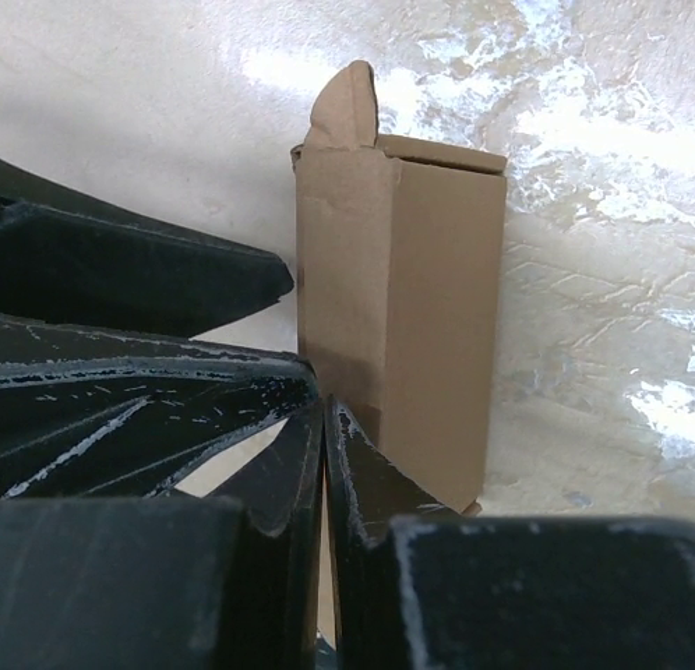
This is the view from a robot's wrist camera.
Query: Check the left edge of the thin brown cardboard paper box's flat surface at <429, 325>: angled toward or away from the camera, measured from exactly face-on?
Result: Toward
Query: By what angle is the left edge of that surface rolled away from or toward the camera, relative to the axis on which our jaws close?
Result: Toward by 50°
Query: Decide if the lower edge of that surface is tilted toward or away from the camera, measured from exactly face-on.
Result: Away
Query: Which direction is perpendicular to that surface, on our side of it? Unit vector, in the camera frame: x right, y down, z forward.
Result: (0.78, 0.18, -0.60)
